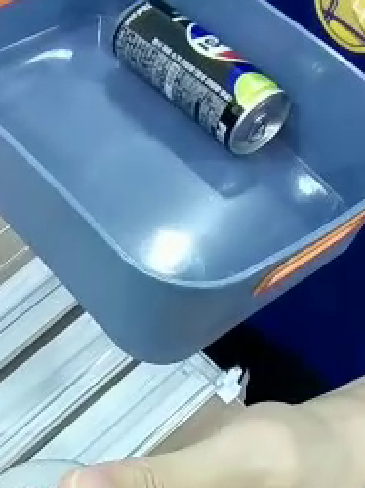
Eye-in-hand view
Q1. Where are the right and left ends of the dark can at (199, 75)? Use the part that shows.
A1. (274, 135) and (121, 19)

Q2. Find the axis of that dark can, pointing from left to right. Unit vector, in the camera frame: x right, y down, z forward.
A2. [0.66, 0.66, -0.36]

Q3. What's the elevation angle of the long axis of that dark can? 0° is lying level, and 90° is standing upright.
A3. 1°

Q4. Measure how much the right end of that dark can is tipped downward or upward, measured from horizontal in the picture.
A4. 37° down

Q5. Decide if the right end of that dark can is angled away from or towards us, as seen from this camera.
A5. towards

